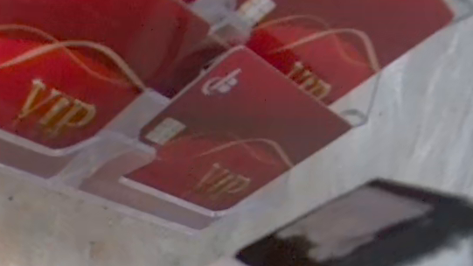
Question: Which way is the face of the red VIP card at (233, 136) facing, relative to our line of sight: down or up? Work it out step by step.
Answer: Normal (right, down, forward): x=0.45, y=0.75, z=-0.47
Result: Down.

